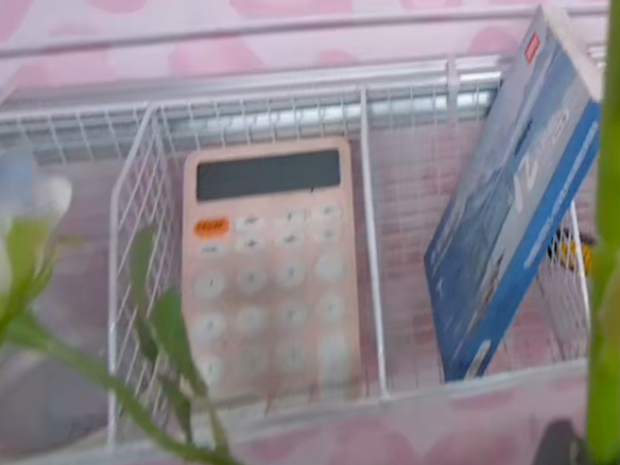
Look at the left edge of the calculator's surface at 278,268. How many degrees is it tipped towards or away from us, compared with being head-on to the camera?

10 degrees away

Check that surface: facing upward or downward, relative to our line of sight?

up

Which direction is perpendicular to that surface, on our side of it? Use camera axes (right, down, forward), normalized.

(-0.13, -0.23, -0.96)

